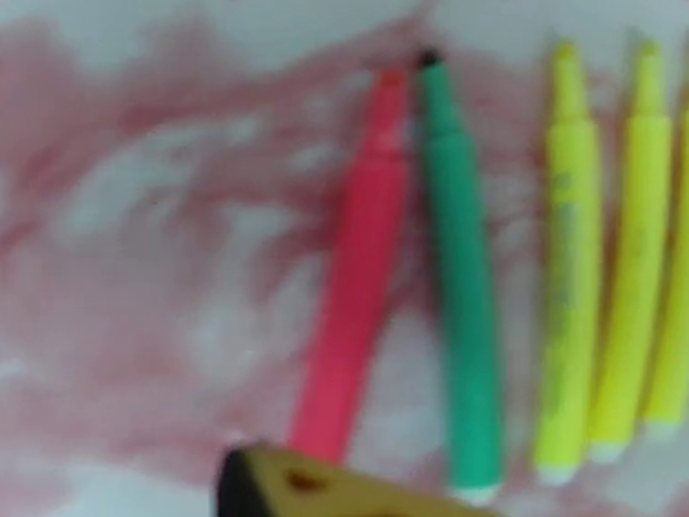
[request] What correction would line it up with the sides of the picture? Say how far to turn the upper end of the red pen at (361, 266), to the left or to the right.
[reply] Turn it 12 deg to the left
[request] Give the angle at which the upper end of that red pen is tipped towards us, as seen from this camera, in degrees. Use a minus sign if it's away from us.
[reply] -7
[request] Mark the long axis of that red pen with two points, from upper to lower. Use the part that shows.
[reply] (394, 70) and (312, 457)
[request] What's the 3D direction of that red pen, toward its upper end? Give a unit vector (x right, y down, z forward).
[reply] [0.20, -0.97, 0.11]
